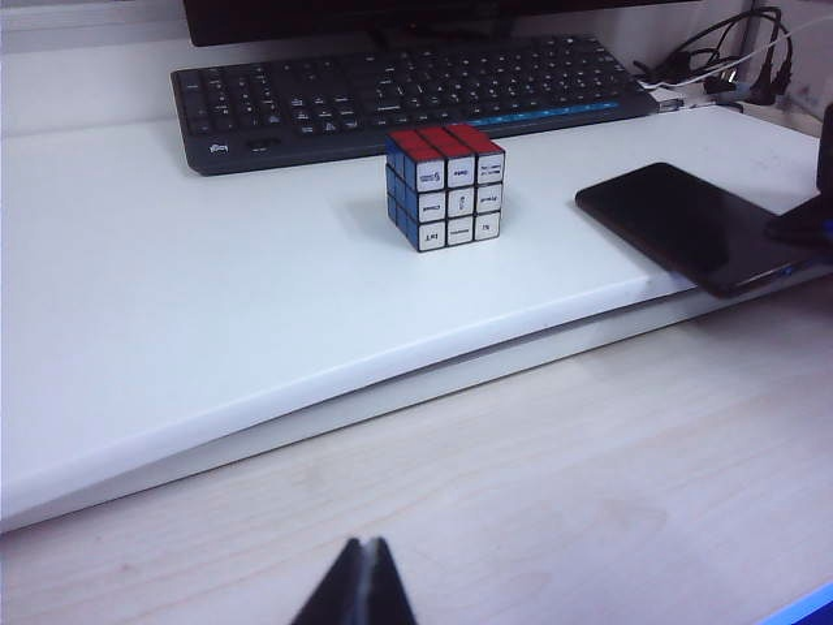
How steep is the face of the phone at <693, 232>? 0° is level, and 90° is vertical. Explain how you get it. Normal (right, down, forward): x=-0.05, y=-0.80, z=-0.60
Up: x=-0.01, y=-0.81, z=-0.59
Result: 2 deg
